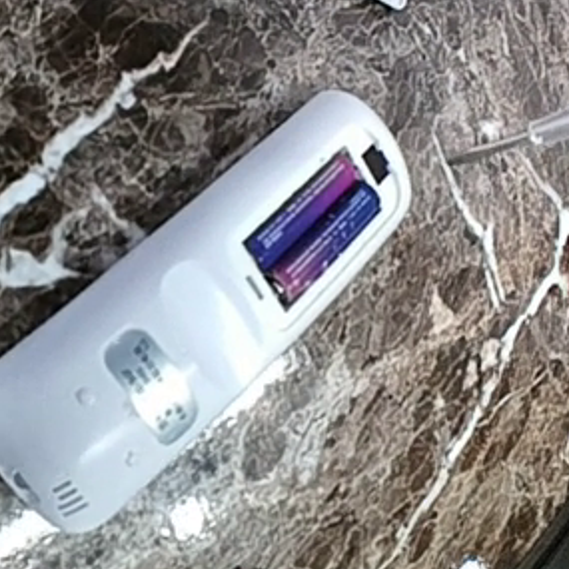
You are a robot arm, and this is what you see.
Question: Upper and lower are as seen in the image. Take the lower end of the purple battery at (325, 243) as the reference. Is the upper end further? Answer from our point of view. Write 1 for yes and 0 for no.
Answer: 1

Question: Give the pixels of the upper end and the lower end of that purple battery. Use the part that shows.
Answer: (374, 191) and (274, 294)

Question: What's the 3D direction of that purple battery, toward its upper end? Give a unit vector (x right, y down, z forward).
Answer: x=0.63, y=-0.61, z=0.48

